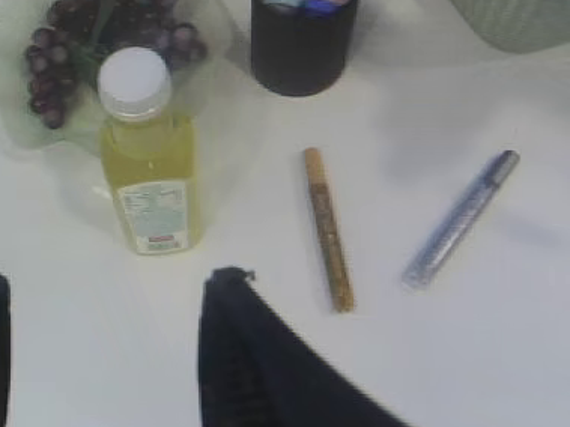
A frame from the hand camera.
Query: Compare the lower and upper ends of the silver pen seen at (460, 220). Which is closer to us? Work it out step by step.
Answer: Ends: lower (410, 287); upper (512, 150)
Axis, upper to lower (right, down, forward): x=-0.59, y=0.73, z=-0.35
Result: lower
